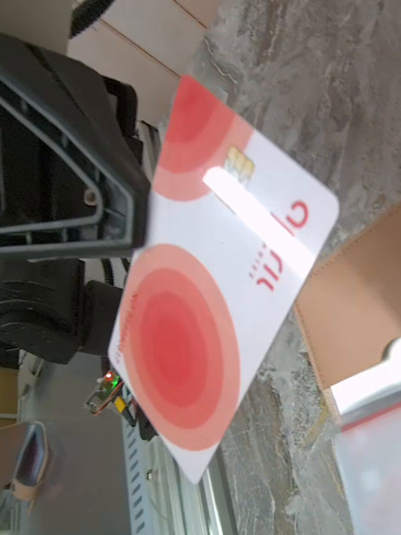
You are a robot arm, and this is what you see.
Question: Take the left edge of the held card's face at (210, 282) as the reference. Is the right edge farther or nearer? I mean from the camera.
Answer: nearer

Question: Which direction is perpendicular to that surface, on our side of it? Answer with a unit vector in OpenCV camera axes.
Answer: [-0.77, 0.02, -0.63]

